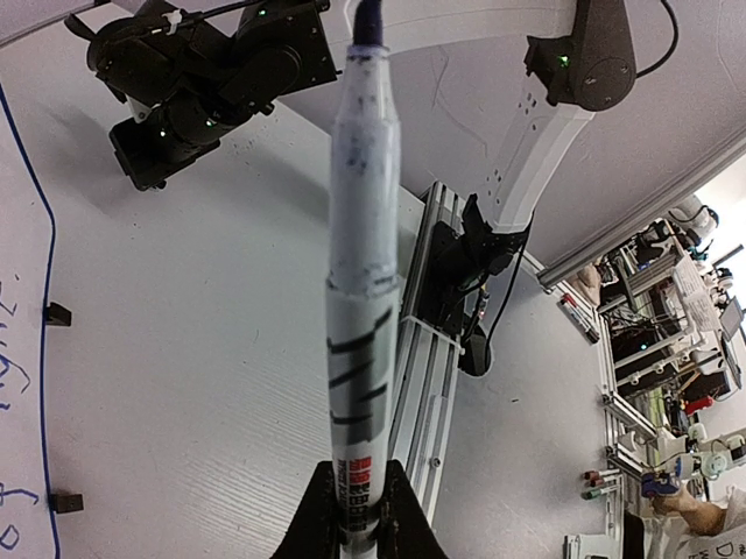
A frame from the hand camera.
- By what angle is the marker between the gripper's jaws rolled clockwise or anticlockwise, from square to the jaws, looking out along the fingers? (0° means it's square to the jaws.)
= clockwise by 2°
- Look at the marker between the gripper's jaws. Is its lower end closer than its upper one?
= nope
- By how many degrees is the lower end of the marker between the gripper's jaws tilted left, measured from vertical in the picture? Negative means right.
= 1
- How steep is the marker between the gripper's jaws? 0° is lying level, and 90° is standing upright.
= 43°
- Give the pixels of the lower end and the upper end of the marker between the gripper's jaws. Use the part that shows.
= (355, 558) and (368, 0)
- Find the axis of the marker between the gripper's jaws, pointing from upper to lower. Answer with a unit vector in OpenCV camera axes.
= [-0.03, 0.95, 0.30]
